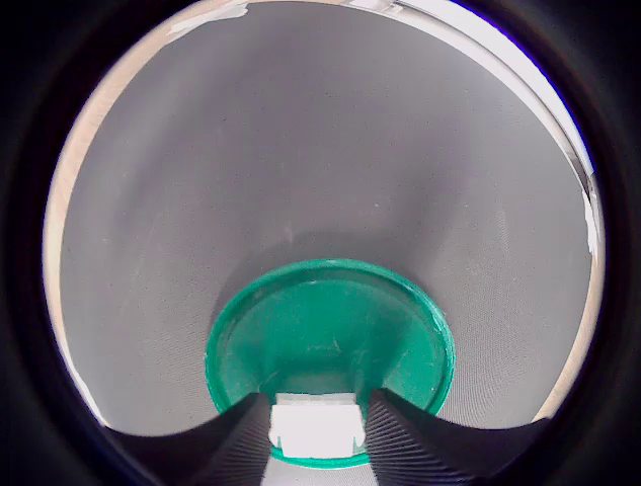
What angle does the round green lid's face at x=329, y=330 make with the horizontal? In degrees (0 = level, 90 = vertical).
2 degrees
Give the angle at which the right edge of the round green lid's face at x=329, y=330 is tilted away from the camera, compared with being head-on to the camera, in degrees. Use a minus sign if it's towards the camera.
2
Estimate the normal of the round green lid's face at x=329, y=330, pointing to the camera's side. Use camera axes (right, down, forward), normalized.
x=-0.01, y=-0.04, z=-1.00
